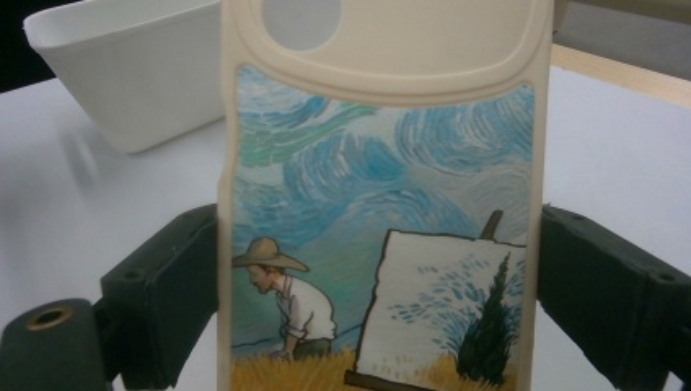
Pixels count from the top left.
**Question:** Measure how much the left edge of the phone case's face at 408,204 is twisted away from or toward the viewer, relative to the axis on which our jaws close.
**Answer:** Toward by 2 deg

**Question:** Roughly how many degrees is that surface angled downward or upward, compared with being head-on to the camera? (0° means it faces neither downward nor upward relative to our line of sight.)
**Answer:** Down by 3 deg

